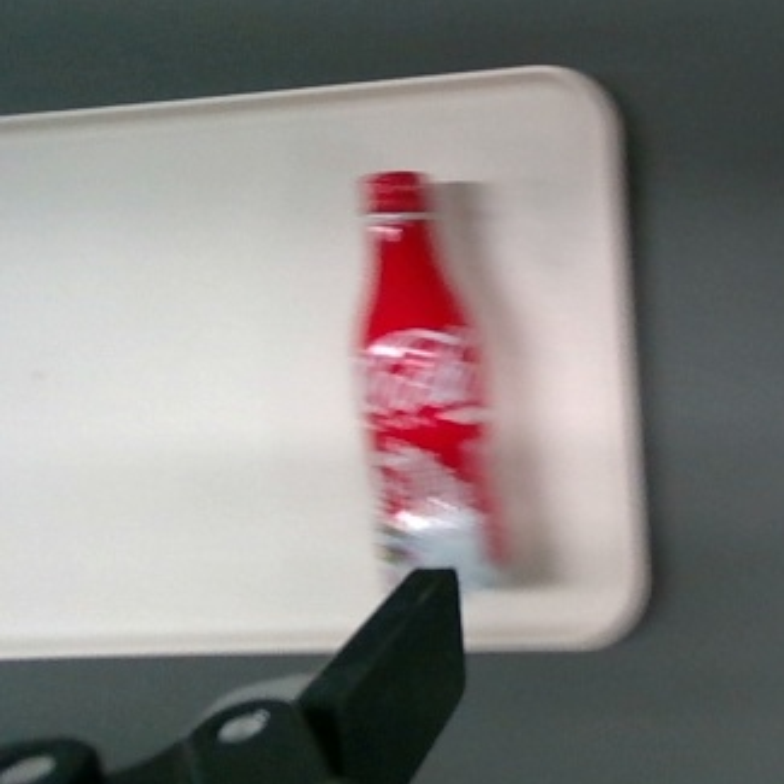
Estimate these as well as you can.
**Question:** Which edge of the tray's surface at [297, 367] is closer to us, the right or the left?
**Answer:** the right edge

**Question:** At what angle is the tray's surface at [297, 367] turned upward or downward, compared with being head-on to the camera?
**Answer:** downward by 5°

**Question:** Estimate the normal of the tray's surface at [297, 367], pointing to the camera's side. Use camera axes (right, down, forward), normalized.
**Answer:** x=-0.45, y=0.10, z=-0.89

